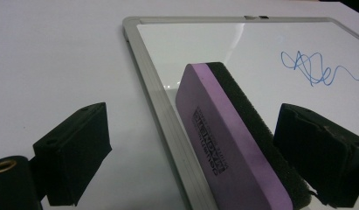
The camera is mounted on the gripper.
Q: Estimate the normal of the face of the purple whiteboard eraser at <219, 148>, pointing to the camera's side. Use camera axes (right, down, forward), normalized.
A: x=-0.89, y=0.09, z=-0.44
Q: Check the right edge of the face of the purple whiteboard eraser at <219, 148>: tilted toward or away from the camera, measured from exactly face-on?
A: Toward.
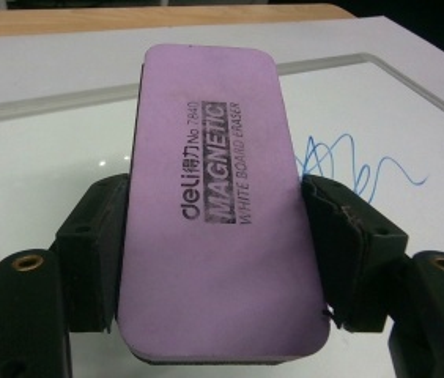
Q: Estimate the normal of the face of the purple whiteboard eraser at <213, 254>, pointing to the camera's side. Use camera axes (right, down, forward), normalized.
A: x=0.19, y=-0.44, z=-0.87
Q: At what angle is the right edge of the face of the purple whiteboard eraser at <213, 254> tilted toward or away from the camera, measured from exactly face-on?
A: Away by 10 deg.
